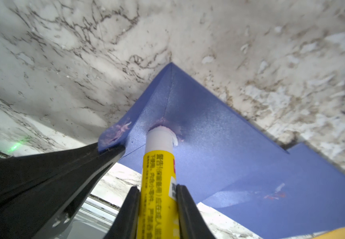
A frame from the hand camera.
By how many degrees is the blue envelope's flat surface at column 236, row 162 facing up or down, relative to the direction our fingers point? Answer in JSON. {"direction": "down", "degrees": 5}
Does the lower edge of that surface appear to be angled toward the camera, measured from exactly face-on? No
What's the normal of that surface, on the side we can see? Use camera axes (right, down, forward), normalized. (-0.07, 0.51, -0.86)
